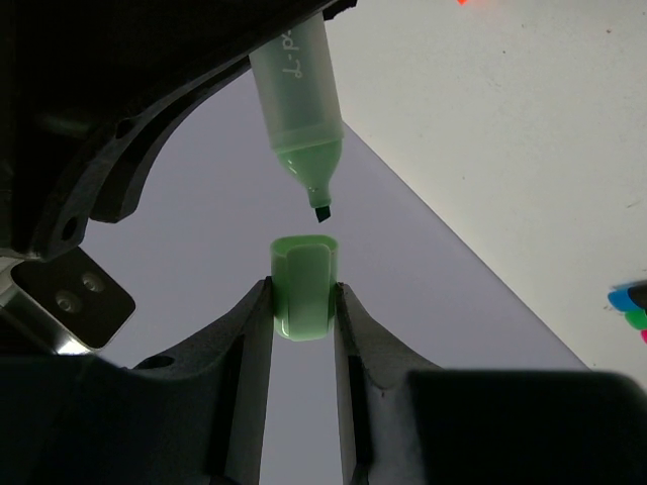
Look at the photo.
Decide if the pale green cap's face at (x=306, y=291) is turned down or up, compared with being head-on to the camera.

down

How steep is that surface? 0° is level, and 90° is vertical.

70 deg

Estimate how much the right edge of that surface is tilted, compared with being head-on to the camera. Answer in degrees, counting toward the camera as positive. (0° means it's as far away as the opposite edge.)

-6

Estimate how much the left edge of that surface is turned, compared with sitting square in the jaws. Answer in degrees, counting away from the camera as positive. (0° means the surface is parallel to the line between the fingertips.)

-8

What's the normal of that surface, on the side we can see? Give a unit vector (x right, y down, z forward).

(0.12, 0.41, -0.90)

